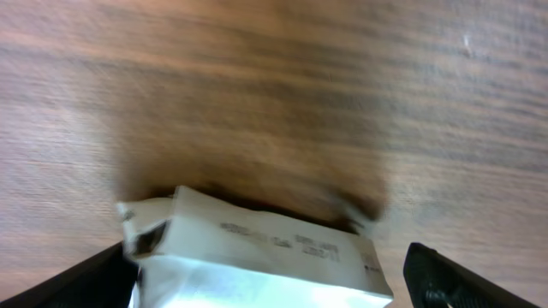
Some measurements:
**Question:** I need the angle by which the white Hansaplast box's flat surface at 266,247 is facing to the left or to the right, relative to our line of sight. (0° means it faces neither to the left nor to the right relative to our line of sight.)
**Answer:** 28° to the right

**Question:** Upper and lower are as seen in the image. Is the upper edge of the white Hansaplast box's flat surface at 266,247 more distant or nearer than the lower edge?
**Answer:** more distant

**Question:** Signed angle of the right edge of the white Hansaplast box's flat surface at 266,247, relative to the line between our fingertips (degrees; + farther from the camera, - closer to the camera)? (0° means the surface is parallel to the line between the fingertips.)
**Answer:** 25

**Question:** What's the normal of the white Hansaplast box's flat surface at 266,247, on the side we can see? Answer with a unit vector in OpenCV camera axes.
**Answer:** (0.43, -0.70, -0.57)

